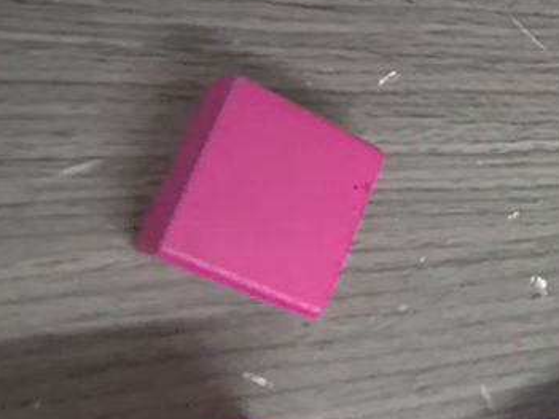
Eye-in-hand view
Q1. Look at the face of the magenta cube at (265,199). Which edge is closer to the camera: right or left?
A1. the left edge

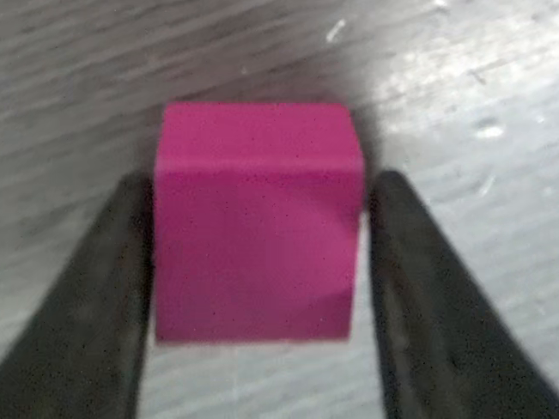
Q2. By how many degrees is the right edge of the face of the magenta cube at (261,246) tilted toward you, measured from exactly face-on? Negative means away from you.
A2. -2

